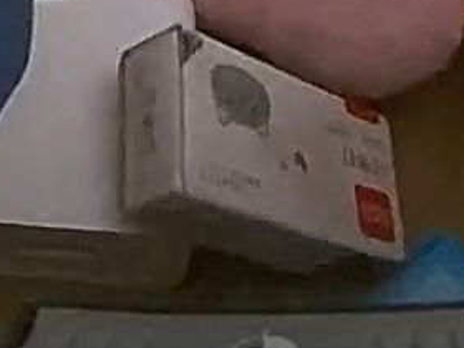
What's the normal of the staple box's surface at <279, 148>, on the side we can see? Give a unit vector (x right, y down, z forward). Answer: x=0.67, y=-0.25, z=-0.70
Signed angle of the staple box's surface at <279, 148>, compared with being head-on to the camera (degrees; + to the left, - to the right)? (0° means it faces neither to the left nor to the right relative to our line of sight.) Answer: -46
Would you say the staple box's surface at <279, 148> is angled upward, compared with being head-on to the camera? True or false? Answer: True.
